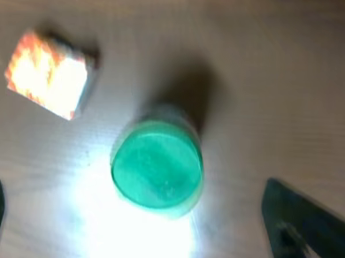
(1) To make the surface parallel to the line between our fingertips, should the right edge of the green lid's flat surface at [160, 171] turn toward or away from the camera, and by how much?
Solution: Turn it away from the camera by 7 degrees
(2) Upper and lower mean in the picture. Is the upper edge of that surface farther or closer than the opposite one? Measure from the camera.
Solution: Closer
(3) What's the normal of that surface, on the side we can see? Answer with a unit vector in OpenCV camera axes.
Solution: x=0.02, y=0.16, z=-0.99
